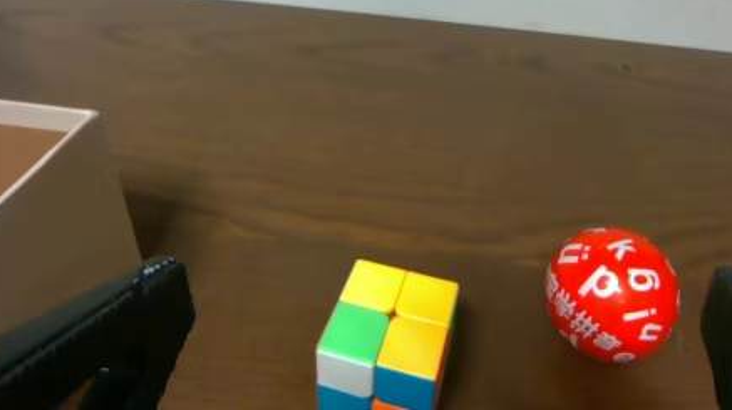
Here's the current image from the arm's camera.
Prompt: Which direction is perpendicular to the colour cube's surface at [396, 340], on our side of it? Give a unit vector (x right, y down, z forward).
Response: (0.00, -0.75, -0.66)

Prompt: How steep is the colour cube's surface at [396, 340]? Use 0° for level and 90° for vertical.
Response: 2 deg

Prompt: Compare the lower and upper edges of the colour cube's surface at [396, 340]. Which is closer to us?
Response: lower

